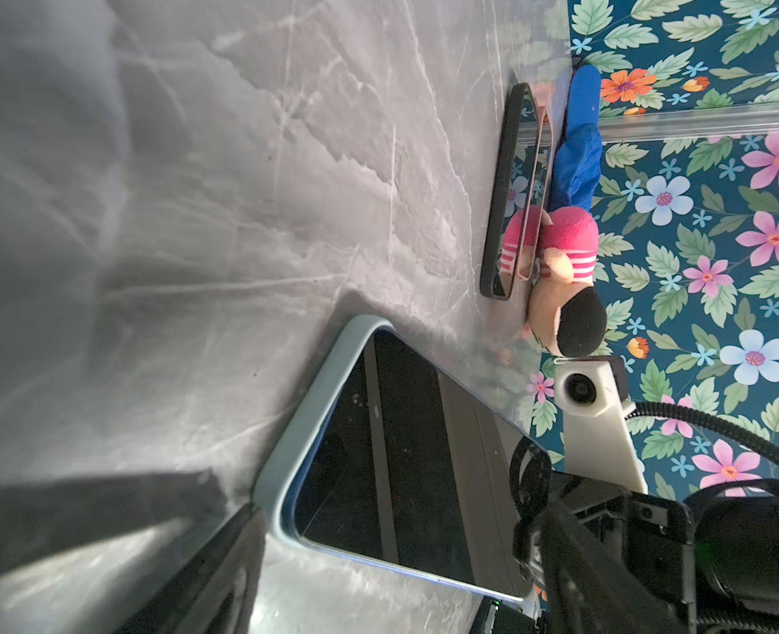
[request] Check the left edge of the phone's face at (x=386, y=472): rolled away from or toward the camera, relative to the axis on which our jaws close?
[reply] Toward the camera.
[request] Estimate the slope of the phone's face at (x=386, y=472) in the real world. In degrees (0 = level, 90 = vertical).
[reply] 23°.
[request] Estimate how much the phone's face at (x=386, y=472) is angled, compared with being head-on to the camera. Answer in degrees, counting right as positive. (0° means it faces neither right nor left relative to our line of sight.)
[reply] 45
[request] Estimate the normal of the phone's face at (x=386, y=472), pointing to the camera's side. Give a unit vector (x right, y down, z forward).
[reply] x=0.70, y=-0.17, z=-0.69
